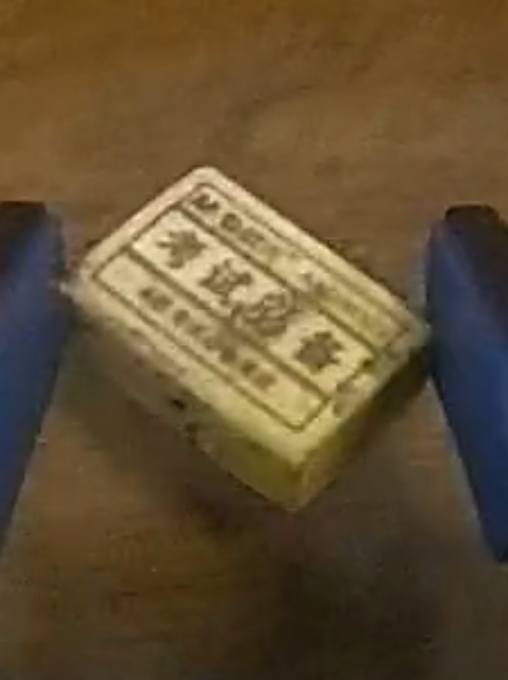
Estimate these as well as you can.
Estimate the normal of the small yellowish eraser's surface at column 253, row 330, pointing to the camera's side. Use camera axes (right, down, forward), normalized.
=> [-0.08, -0.53, -0.84]
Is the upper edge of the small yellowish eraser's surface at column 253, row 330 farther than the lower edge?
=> Yes.
